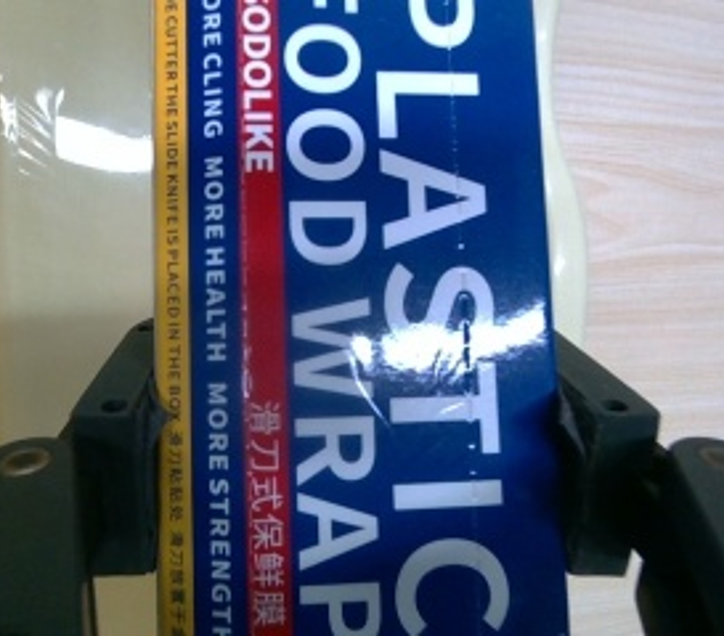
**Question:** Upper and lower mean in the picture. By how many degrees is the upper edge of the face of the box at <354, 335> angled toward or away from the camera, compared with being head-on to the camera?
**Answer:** away from the camera by 1 degree

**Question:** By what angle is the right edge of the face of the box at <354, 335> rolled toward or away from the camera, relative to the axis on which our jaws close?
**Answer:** away from the camera by 3 degrees

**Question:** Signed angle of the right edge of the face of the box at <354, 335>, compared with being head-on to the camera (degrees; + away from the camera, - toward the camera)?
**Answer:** 10

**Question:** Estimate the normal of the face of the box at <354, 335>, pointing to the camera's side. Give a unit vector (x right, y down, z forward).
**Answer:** x=0.19, y=-0.05, z=-0.98

